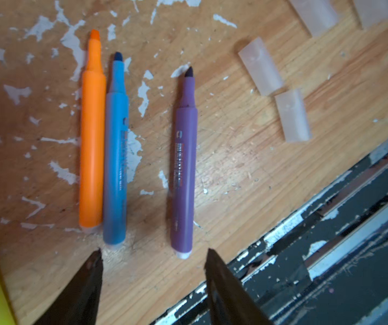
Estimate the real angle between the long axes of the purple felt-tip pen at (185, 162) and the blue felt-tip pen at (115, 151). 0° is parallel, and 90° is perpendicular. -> 1 degree
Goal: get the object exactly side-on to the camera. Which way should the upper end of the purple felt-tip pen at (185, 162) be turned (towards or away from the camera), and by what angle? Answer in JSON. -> {"turn": "away", "degrees": 6}
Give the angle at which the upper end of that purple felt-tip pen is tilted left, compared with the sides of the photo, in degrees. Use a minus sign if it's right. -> -2
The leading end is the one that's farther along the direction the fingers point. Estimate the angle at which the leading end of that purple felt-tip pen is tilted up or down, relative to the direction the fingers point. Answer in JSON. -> {"direction": "up", "degrees": 67}
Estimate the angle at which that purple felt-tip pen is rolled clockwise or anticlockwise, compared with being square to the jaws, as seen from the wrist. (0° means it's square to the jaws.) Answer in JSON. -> {"direction": "clockwise", "degrees": 2}
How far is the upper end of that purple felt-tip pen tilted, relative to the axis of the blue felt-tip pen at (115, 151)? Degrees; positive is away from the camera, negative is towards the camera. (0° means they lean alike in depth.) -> -1
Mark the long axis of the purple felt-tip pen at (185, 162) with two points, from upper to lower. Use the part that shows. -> (189, 67) and (181, 258)
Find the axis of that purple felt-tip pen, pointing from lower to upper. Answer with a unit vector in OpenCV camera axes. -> (0.05, -1.00, -0.08)
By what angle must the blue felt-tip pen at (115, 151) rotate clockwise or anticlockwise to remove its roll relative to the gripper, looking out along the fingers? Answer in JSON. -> {"turn": "anticlockwise", "degrees": 2}
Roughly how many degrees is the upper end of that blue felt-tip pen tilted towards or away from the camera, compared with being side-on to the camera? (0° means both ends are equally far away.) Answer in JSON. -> {"direction": "towards", "degrees": 2}
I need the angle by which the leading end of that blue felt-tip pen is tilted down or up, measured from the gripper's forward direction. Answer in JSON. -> {"direction": "up", "degrees": 66}
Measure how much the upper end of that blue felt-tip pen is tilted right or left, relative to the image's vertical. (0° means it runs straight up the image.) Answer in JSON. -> {"direction": "right", "degrees": 1}
